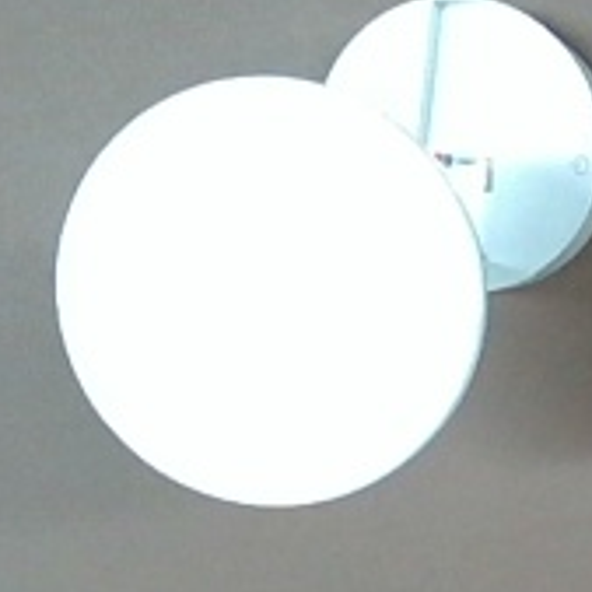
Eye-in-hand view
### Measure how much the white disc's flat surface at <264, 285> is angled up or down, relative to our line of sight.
2° up.

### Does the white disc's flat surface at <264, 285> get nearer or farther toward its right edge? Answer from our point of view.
Nearer.

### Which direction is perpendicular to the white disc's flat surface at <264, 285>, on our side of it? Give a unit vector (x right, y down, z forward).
(-0.27, -0.03, -0.96)

